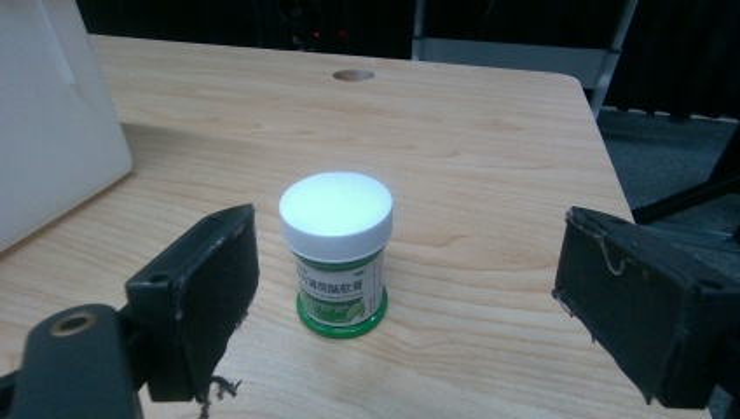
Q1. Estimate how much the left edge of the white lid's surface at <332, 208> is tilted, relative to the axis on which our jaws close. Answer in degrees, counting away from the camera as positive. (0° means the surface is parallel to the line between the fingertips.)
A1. 0

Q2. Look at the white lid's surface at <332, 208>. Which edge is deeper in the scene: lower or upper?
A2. The upper edge.

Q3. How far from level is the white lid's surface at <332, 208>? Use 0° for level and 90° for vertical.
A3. 3°.

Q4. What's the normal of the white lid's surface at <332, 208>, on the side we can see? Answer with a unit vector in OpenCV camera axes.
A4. (0.01, -0.78, -0.62)

